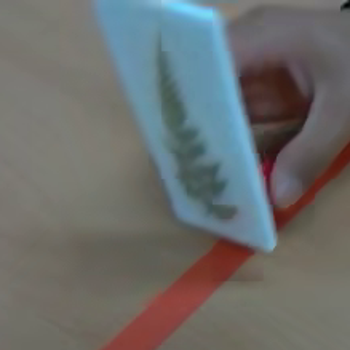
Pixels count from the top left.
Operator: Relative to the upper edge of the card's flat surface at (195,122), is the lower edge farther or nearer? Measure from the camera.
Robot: farther
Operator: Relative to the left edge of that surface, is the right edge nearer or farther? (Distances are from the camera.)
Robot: nearer
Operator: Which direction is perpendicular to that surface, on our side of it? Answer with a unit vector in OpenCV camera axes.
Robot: (-0.58, 0.56, -0.59)
